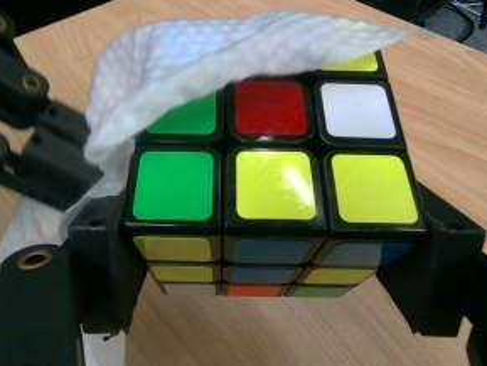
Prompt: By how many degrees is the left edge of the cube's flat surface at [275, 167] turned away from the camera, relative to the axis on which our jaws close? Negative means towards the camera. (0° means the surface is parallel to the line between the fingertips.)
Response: 3

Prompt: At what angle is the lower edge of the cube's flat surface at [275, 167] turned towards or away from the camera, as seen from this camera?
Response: towards the camera by 24°

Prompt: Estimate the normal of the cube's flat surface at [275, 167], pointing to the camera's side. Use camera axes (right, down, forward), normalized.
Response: [0.02, -0.36, -0.93]

